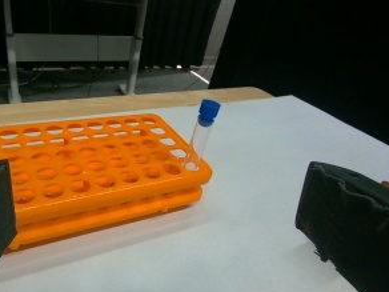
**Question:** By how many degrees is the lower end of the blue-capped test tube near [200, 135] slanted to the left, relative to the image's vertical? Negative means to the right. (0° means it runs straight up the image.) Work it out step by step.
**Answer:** Ends: lower [189, 169]; upper [211, 100]
Result: 18

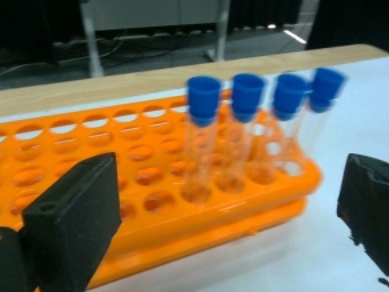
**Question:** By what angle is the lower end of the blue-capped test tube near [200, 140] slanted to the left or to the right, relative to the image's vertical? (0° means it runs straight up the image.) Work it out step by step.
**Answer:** Ends: lower [195, 203]; upper [205, 76]
Result: 5° to the left

